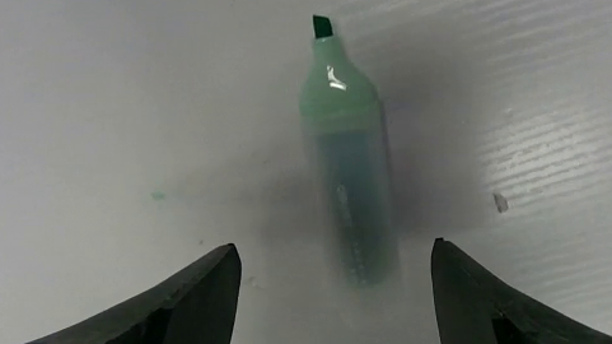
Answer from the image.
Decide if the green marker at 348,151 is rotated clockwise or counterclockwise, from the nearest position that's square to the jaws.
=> CCW
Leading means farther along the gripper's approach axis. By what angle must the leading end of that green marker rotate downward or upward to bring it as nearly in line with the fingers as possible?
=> turn it down by 63 degrees
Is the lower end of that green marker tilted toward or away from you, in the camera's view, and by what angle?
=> away by 20 degrees
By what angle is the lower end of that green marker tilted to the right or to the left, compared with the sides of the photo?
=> right by 12 degrees
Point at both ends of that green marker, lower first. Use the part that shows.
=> 377,283 and 318,13
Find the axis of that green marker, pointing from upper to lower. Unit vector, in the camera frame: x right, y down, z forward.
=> (0.24, 0.91, 0.33)
